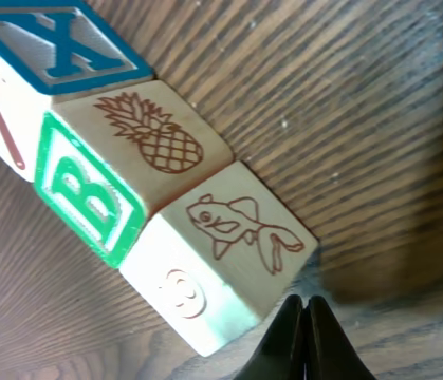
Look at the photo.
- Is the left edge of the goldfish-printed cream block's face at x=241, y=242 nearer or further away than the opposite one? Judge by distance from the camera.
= nearer
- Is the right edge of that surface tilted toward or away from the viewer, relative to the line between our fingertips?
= away
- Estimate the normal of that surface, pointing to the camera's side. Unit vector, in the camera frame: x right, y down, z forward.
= x=0.43, y=-0.54, z=-0.72
